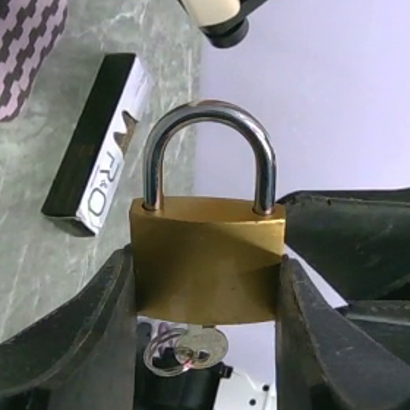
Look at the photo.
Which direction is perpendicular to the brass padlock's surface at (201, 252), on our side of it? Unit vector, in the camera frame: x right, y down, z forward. (-0.05, 0.43, -0.90)
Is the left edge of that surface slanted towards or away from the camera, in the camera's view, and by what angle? 3° away
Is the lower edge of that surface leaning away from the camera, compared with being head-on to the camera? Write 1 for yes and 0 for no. 1
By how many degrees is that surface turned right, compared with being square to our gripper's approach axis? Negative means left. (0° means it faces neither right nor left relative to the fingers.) 1
